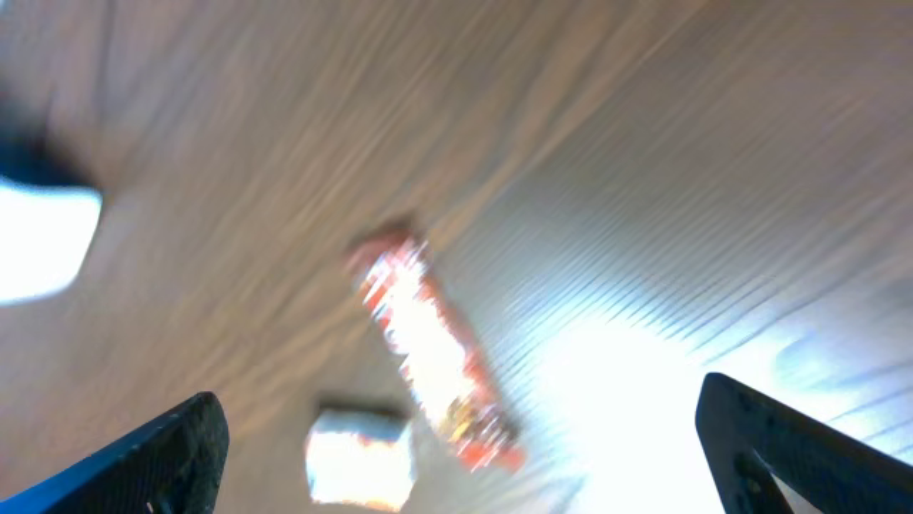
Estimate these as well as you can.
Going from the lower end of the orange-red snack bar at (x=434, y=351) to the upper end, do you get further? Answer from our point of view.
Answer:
No
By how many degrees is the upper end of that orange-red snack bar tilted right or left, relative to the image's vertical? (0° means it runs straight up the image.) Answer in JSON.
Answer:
{"direction": "left", "degrees": 27}
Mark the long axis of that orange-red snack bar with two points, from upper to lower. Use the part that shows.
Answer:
(x=375, y=234) and (x=499, y=479)
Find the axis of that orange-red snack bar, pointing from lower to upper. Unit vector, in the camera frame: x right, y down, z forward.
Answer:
[-0.43, -0.89, -0.13]
